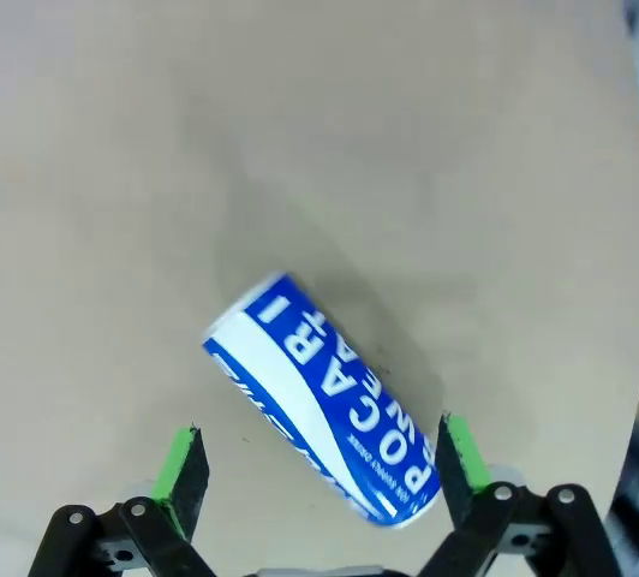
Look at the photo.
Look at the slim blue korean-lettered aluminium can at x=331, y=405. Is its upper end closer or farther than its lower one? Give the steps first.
Ends: upper x=245, y=295; lower x=421, y=513
Axis, lower to upper (right, down, forward): (-0.60, -0.79, -0.08)
Result: Closer
